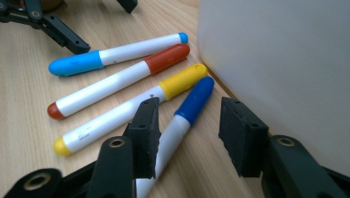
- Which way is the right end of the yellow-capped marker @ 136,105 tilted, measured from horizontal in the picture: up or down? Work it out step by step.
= Ends: right 205,66; left 54,150
Result: Up
